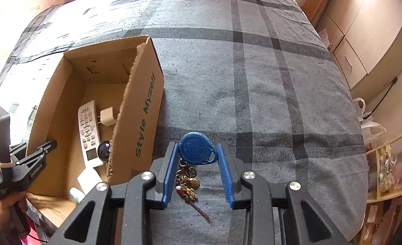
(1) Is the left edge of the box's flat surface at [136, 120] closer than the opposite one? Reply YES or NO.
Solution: YES
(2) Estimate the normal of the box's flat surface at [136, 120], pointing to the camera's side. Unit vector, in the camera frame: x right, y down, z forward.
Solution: [1.00, 0.03, -0.06]
